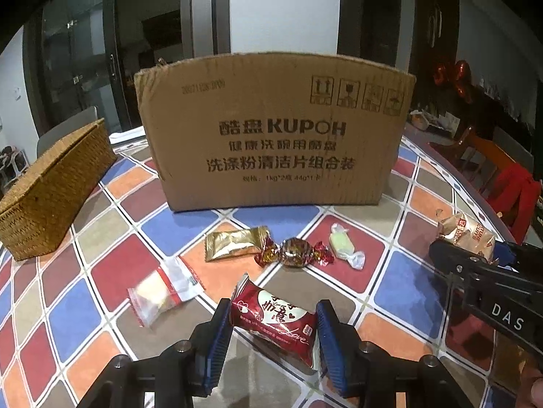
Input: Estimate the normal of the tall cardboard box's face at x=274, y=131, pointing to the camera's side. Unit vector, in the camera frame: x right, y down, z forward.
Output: (0.06, 0.65, -0.76)
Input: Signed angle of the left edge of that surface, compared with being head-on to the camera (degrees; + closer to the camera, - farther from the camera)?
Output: 4
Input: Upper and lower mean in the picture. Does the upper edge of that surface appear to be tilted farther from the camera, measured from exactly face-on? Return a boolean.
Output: False
